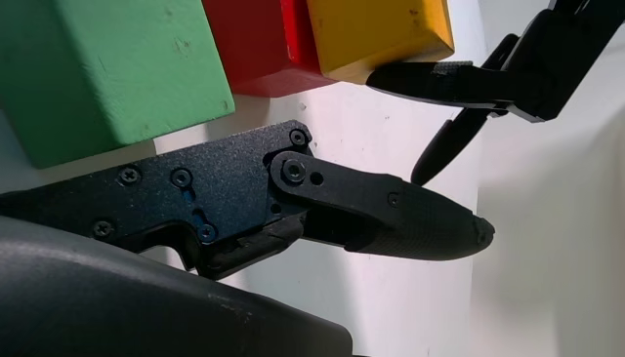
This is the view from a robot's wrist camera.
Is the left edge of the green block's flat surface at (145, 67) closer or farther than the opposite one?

Closer.

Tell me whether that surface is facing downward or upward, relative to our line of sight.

Upward.

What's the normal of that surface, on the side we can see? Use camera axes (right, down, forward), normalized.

(0.83, -0.11, -0.55)

